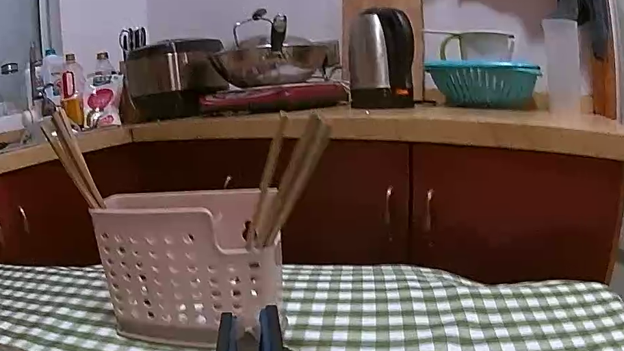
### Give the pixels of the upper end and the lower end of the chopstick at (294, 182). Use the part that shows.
(325, 118) and (264, 246)

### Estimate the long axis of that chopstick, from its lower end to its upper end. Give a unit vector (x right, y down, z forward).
x=0.38, y=-0.76, z=-0.53

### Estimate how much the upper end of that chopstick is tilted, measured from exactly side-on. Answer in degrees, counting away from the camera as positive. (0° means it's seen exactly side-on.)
-35

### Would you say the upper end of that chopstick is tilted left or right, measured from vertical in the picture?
right

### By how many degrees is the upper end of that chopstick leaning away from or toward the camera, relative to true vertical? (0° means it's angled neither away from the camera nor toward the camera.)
toward by 26°

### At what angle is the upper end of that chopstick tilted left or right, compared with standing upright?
right by 26°

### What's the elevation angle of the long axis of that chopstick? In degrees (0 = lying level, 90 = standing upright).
56°

